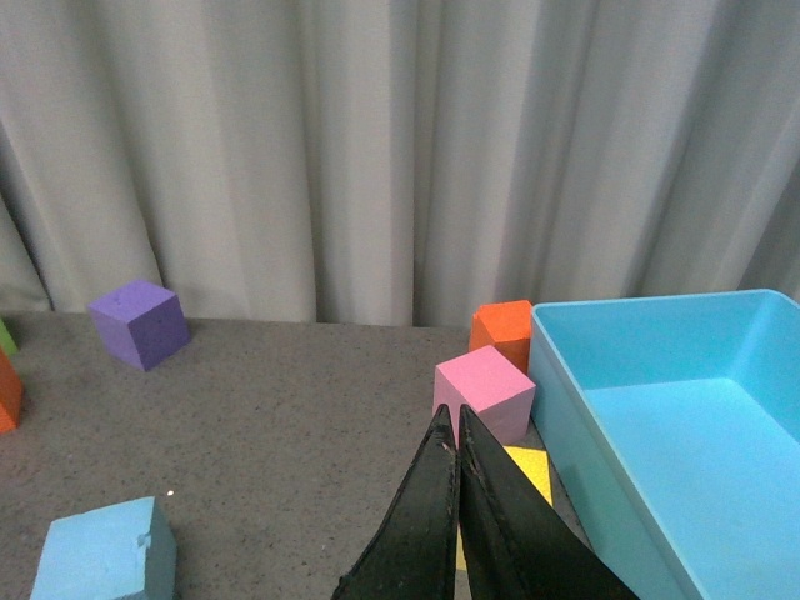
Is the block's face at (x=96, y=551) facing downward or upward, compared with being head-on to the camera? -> Up
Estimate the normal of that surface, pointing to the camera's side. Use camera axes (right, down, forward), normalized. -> x=0.03, y=-0.85, z=-0.53
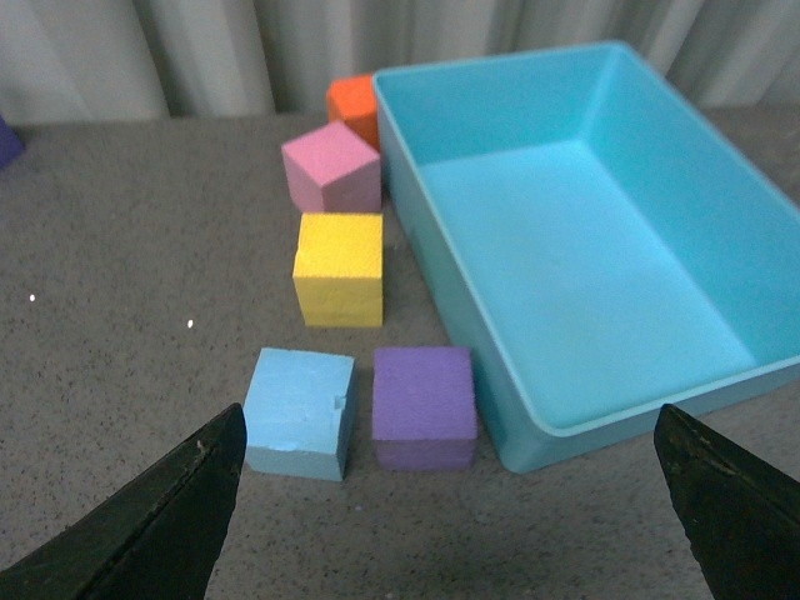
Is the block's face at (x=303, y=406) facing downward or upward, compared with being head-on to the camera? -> Up
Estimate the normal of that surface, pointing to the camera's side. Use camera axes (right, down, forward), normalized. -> x=0.02, y=-0.57, z=-0.82
